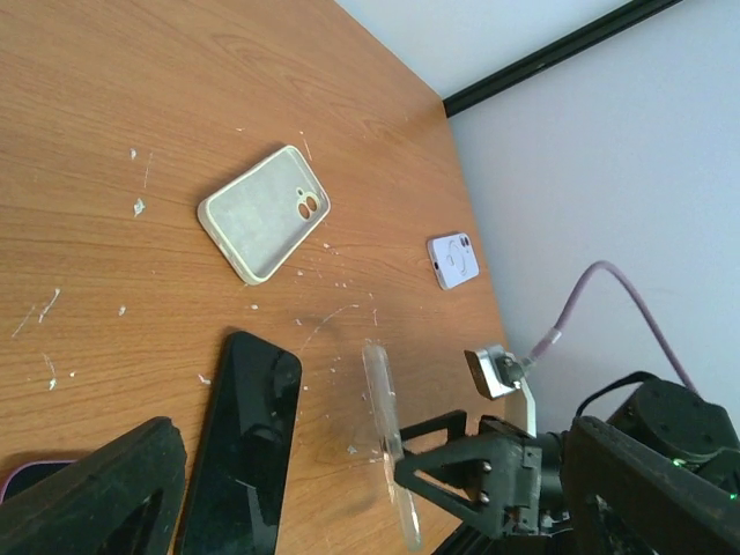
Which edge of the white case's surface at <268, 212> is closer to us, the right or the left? the left edge
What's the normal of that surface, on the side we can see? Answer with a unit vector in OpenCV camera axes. x=0.83, y=-0.26, z=-0.50
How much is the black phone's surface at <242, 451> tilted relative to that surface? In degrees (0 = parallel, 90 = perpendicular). 4°
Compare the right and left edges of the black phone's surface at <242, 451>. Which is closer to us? the left edge
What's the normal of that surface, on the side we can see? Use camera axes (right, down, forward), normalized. x=0.79, y=-0.26, z=-0.55
